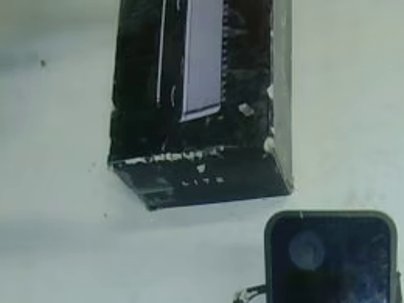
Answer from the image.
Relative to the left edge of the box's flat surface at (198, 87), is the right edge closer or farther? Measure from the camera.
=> Closer
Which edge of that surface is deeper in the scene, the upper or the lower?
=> Upper
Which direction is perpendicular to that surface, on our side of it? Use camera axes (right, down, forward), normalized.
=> x=-0.37, y=-0.54, z=-0.76
